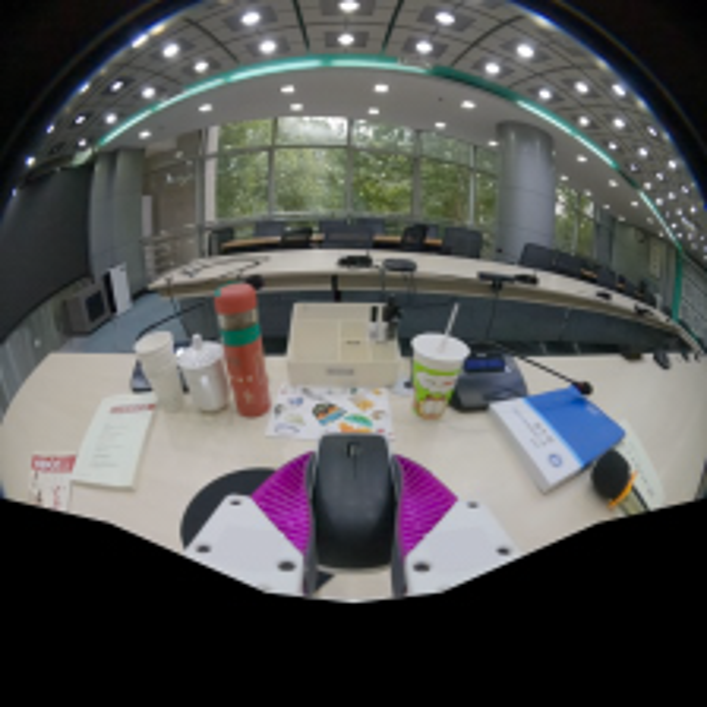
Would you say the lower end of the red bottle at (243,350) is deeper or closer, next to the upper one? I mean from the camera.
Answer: Deeper.
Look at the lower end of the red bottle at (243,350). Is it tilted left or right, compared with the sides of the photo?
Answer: Right.
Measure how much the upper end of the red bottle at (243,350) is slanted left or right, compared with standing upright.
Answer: Right by 1 degree.
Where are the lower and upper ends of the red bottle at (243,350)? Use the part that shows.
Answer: (255,415) and (234,284)
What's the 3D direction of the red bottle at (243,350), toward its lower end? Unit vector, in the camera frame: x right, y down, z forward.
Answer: x=-0.01, y=0.90, z=0.44
